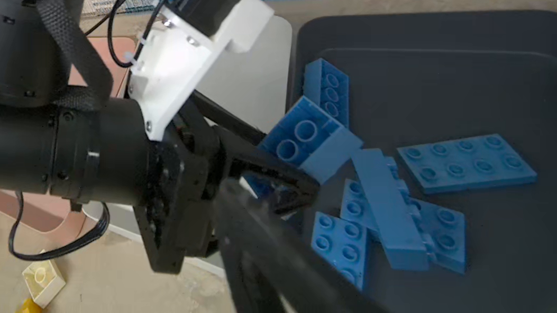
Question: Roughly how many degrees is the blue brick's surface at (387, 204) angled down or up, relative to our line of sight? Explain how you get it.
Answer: Normal (right, down, forward): x=-0.15, y=-0.49, z=-0.86
Result: 26 deg up.

